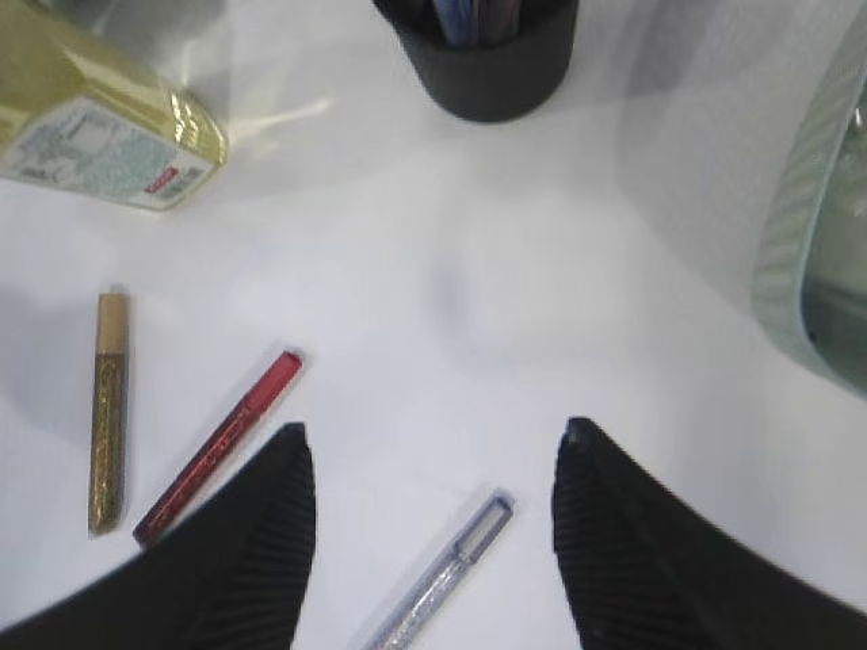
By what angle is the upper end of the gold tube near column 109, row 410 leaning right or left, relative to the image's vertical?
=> Right by 2°
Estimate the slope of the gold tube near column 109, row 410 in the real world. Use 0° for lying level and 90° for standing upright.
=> 1°
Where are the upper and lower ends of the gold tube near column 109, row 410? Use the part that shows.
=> column 114, row 292 and column 104, row 533
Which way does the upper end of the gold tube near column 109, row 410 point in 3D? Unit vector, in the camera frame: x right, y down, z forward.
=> x=0.03, y=-1.00, z=-0.03
